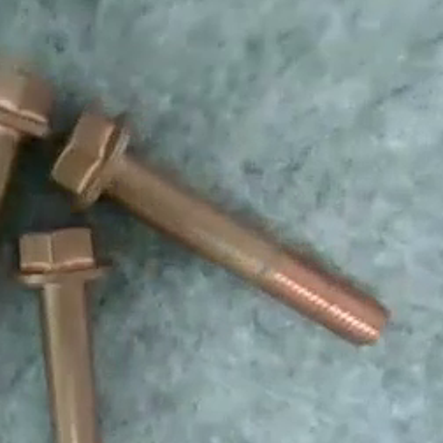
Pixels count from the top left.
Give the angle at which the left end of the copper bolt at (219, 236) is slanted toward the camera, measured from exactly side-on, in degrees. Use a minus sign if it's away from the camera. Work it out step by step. Ends: left (64, 146); right (383, 330)
Axis, right to left (right, down, forward): [-0.81, -0.49, -0.33]
Result: 20
